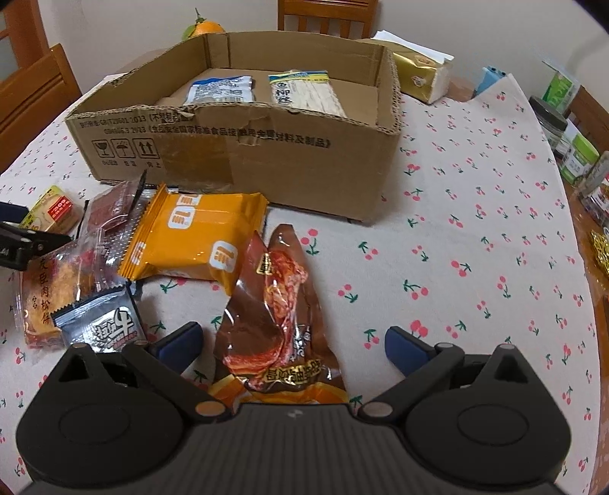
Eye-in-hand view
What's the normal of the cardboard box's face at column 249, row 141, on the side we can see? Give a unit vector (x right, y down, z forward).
(-0.20, 0.79, -0.57)
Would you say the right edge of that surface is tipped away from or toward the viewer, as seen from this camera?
toward
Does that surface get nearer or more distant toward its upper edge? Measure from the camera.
nearer
